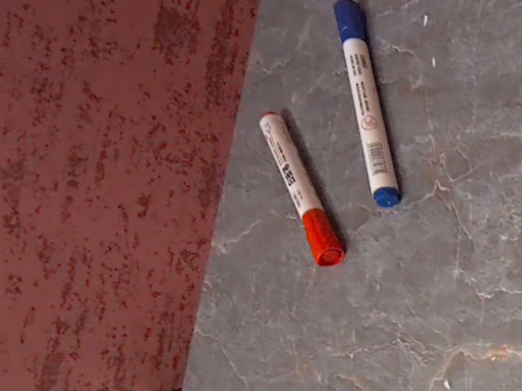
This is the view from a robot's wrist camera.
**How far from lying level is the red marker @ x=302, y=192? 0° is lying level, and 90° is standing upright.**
0°

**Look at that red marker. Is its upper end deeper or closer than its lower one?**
Deeper

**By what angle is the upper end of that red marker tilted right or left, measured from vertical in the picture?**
Left by 24°

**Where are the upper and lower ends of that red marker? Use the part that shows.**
x=267, y=112 and x=334, y=264

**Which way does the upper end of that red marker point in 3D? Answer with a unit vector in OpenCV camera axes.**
[-0.21, -0.63, 0.75]

